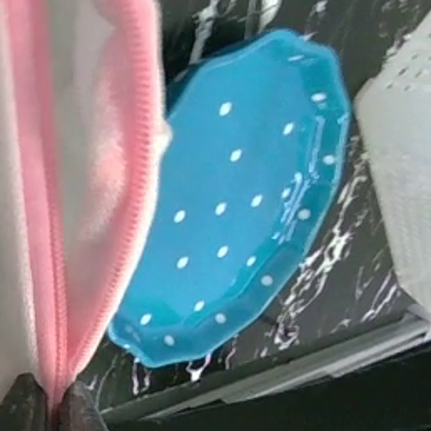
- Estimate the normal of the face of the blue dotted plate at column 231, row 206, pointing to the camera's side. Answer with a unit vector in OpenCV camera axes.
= (0.72, 0.41, -0.56)
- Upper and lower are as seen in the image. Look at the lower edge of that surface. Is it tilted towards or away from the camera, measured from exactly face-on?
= Away from the camera.
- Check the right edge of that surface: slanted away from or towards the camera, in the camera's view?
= Away from the camera.
